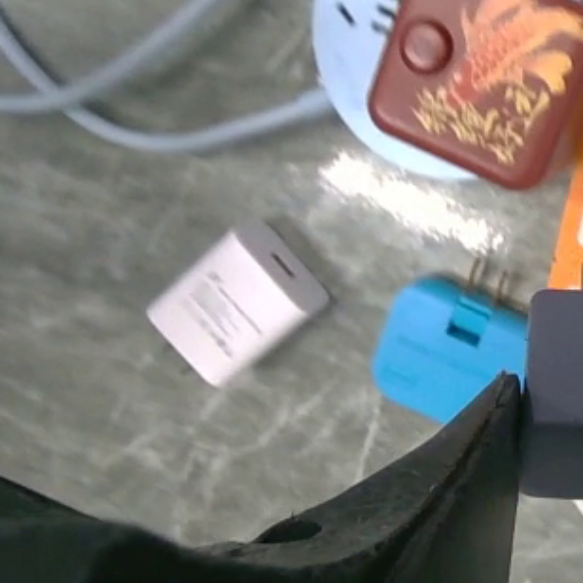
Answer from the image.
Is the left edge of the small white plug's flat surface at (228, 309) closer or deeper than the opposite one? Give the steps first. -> Normal (right, down, forward): [-0.48, 0.26, -0.84]
Result: Deeper
